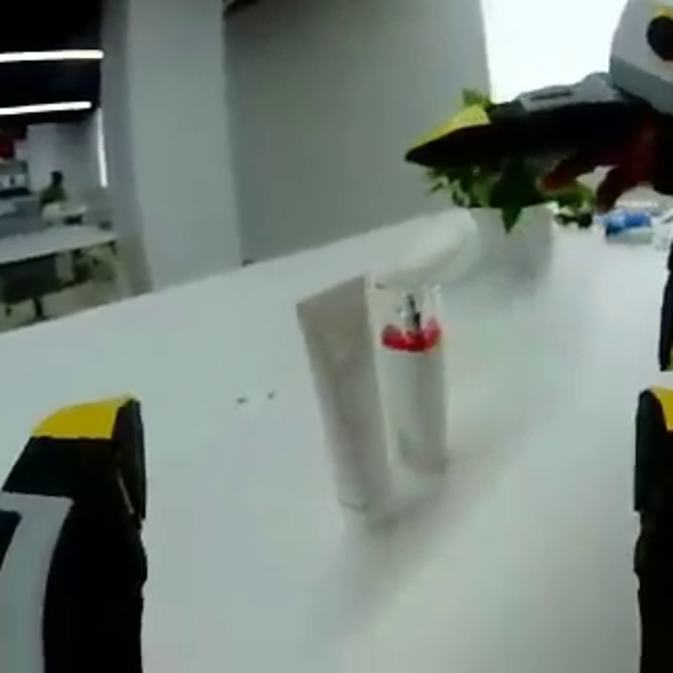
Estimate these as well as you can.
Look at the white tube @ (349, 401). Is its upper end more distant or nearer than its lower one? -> Nearer
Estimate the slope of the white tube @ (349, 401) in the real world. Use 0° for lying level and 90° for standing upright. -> 88°
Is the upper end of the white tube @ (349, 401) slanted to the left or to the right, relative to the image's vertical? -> To the left
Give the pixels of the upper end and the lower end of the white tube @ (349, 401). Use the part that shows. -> (328, 281) and (373, 518)
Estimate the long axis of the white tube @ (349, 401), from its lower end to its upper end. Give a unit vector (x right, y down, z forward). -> x=-0.15, y=-0.91, z=-0.39
